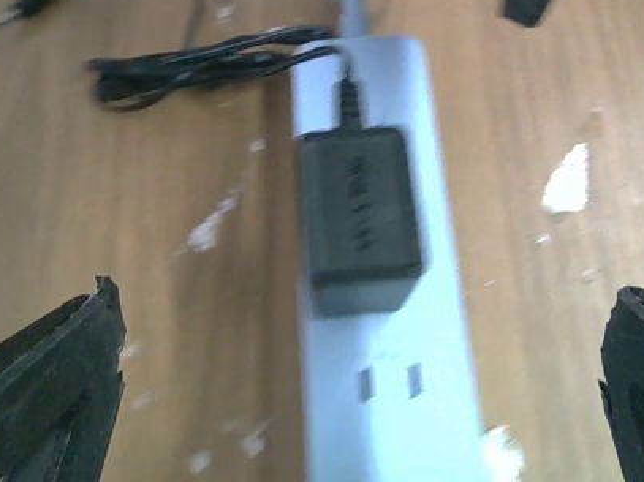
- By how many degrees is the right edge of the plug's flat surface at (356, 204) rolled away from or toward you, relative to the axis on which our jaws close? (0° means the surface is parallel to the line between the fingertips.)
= 4° away.
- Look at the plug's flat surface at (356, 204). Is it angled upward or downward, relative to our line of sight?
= Up.
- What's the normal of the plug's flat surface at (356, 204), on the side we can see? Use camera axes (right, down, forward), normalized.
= x=0.01, y=-0.27, z=-0.96
